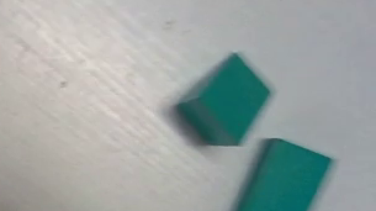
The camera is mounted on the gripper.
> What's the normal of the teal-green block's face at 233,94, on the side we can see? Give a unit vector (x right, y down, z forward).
[0.67, -0.49, -0.56]
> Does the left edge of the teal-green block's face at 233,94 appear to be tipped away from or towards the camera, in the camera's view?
Towards the camera
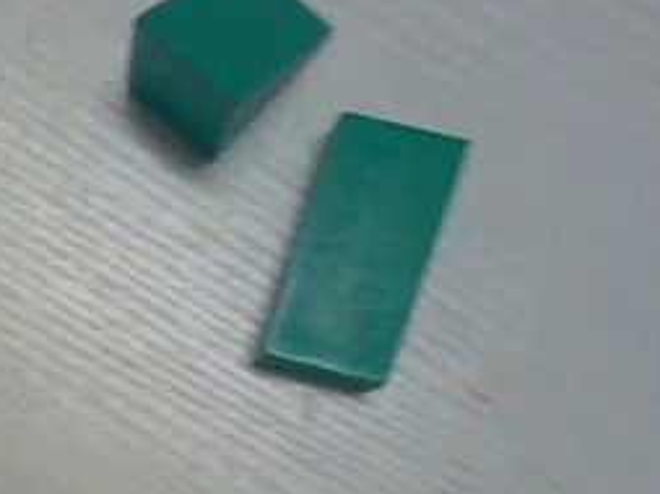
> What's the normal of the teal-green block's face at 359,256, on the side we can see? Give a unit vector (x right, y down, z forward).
[0.18, -0.20, -0.96]
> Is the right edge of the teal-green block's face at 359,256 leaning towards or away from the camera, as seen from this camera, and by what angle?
12 degrees away from the camera
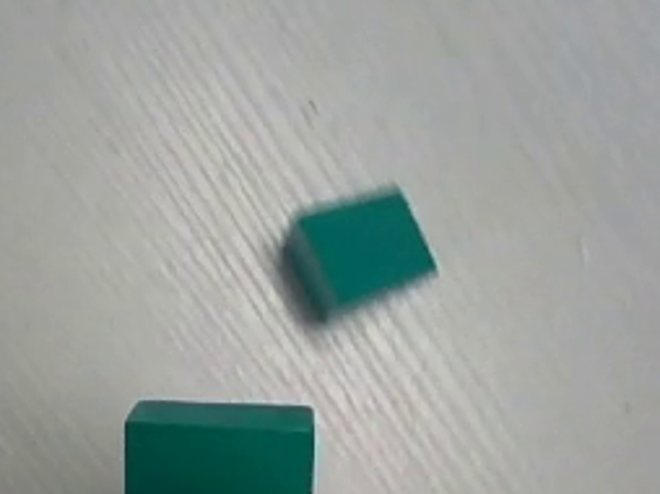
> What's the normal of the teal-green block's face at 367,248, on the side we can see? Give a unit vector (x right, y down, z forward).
[0.72, -0.38, -0.58]
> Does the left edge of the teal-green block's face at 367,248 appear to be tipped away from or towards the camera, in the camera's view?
Towards the camera
